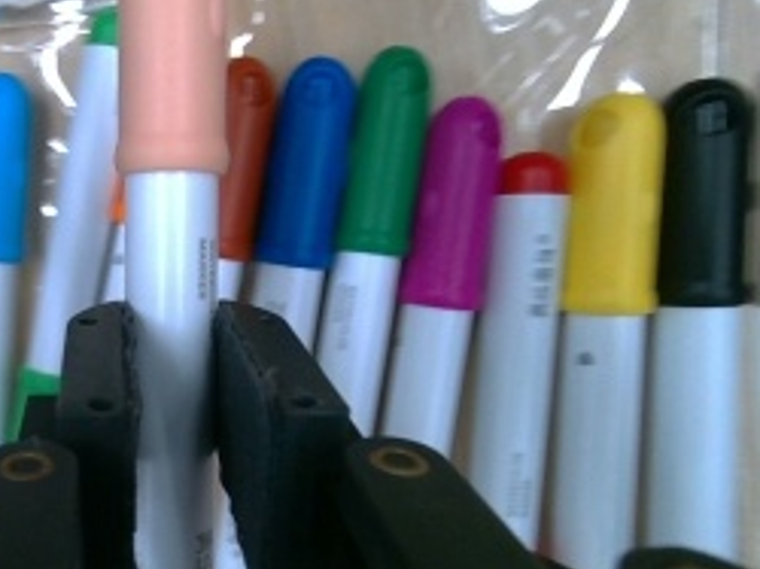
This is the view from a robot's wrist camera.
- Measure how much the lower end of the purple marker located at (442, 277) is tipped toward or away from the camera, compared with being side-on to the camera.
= 0 degrees
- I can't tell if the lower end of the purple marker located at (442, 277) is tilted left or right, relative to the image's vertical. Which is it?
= left
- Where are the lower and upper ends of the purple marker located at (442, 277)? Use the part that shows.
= (414, 445) and (472, 98)
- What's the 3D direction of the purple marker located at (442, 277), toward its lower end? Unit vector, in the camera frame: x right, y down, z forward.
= x=-0.14, y=0.99, z=0.02
